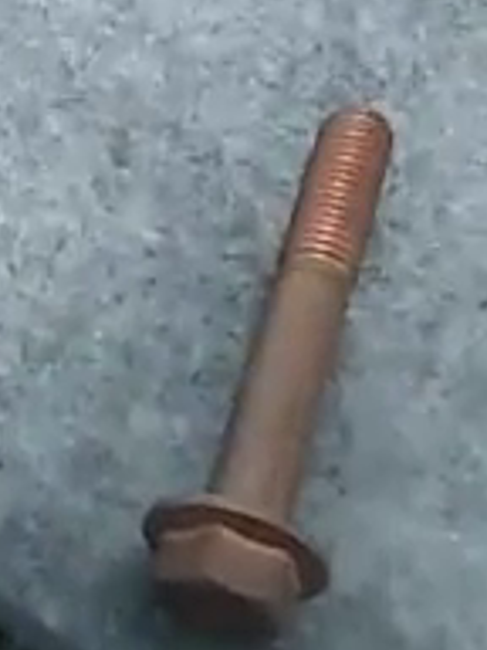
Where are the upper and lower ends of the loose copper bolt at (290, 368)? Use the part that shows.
(367, 107) and (214, 627)
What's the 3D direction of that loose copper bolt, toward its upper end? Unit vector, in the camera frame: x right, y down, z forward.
[0.24, -0.76, 0.60]
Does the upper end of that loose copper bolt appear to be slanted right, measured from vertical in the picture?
yes
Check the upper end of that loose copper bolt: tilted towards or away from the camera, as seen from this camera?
away
